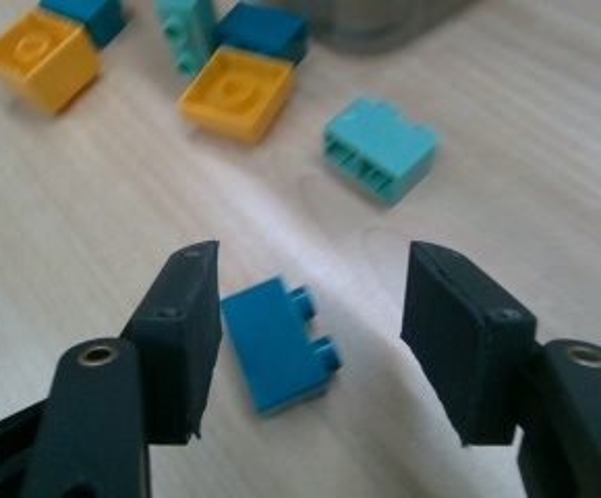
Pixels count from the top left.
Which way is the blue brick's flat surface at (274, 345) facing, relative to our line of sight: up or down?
up
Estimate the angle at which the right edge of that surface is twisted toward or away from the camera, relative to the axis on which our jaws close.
7° toward the camera
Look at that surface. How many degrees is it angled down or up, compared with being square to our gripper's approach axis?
43° up
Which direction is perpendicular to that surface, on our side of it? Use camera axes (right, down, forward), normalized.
x=-0.07, y=-0.42, z=-0.90
